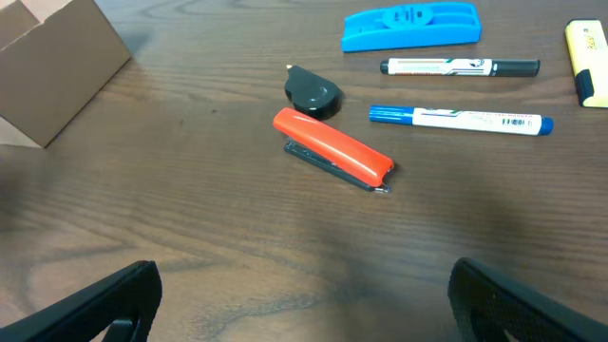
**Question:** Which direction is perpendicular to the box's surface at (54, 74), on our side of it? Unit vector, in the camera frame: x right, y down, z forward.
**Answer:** [0.96, 0.15, -0.25]

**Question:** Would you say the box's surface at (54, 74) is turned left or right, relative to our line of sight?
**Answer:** Right

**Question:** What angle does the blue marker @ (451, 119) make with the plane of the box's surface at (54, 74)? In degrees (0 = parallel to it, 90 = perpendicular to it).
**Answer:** 84°

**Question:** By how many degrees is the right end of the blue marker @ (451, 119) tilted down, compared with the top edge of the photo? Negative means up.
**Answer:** 5

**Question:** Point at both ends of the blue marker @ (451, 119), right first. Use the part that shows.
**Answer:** (553, 127) and (369, 113)

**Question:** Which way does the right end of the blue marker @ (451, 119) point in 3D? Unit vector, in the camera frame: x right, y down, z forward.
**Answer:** [0.93, 0.14, -0.35]

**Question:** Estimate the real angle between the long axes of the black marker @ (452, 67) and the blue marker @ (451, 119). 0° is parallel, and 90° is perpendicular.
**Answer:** 2°

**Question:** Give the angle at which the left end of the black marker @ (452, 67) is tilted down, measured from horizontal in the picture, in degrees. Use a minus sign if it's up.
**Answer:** -1

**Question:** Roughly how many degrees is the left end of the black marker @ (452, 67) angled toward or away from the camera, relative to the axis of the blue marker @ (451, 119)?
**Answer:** Toward by 2°

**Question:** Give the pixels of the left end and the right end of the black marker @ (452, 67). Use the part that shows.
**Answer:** (380, 66) and (539, 68)

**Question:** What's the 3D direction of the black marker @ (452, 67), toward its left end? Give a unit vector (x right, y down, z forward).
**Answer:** [-0.94, -0.12, 0.32]

